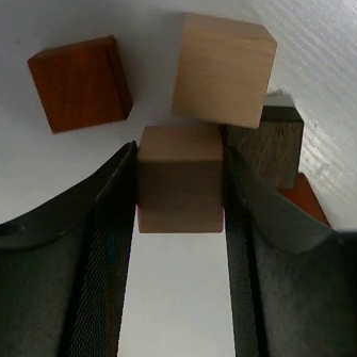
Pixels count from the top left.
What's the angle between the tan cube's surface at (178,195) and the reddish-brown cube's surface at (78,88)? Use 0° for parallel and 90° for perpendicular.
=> 8 degrees.
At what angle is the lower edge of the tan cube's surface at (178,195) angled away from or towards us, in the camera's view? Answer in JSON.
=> {"direction": "away", "degrees": 24}
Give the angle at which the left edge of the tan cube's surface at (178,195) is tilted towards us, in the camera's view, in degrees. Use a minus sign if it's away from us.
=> 0
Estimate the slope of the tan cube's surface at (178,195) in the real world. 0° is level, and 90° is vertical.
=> 9 degrees.
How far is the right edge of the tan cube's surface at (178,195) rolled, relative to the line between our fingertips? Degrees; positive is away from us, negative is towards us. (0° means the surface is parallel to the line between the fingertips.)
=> 3
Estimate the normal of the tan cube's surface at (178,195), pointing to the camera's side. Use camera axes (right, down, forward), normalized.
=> (0.00, 0.38, -0.93)
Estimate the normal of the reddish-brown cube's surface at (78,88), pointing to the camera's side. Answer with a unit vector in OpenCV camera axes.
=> (-0.05, 0.49, -0.87)
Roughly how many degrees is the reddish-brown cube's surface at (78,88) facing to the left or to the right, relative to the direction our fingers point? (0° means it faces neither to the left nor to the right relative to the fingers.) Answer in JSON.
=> {"direction": "none", "degrees": 0}
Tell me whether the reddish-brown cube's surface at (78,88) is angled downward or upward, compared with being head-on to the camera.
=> Down.
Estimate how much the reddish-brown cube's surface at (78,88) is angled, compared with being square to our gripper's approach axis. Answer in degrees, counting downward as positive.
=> -31
